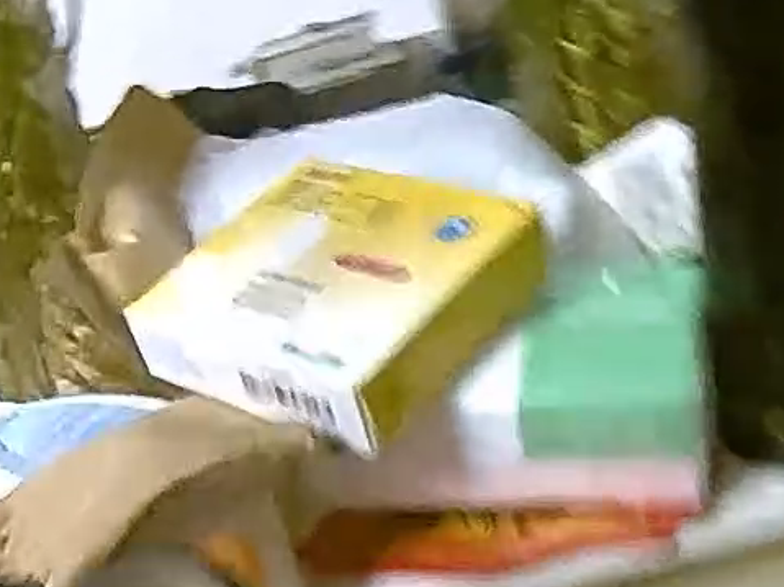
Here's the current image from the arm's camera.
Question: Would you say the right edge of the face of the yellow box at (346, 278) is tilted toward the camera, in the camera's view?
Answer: Yes

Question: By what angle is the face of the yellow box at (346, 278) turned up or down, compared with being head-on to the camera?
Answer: 55° up

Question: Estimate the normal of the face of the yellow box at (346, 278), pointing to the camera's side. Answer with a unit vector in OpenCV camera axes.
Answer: (-0.25, -0.79, -0.57)

